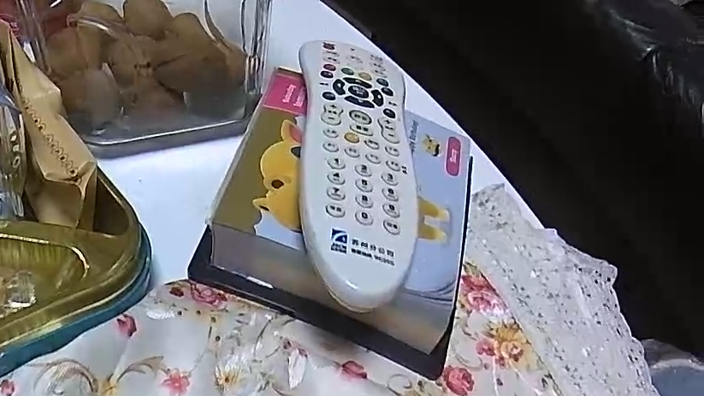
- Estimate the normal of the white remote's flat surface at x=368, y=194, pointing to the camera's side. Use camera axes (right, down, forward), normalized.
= x=0.26, y=-0.69, z=-0.68
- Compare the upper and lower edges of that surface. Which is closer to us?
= Lower.
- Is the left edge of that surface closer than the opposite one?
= Yep.
